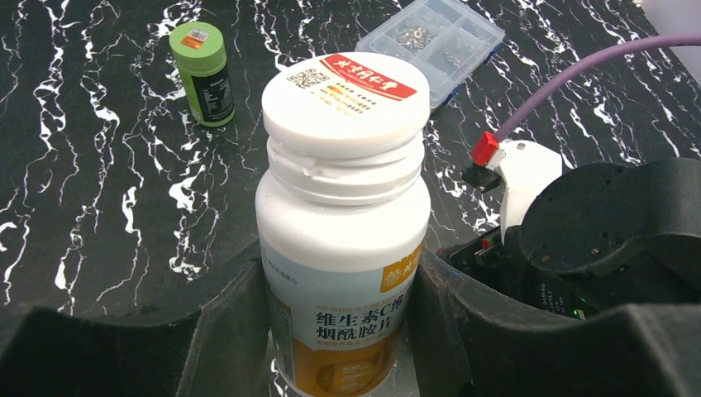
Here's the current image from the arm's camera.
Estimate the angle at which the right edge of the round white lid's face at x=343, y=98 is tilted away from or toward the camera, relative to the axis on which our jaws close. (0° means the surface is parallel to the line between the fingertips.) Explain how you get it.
Normal (right, down, forward): [-0.05, -0.68, -0.73]
Line between the fingertips: [1.00, 0.00, 0.02]
Result: toward by 4°
